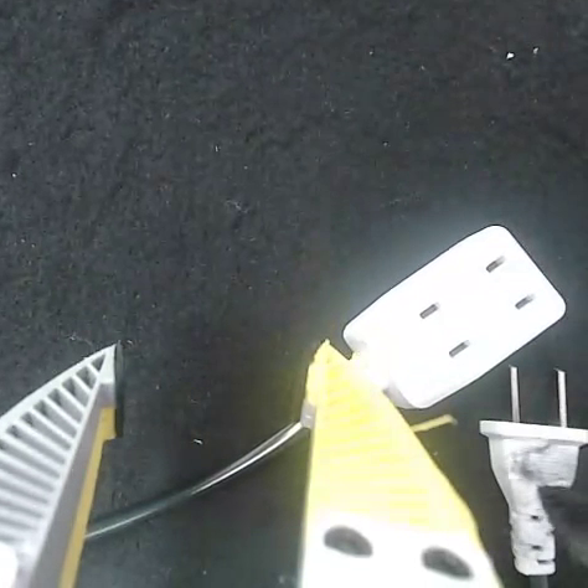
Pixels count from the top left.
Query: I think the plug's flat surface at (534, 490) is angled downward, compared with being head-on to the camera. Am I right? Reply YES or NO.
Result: YES
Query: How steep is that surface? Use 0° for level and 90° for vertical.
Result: 25°
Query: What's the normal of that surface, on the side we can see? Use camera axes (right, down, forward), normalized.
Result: (-0.04, 0.13, -0.99)
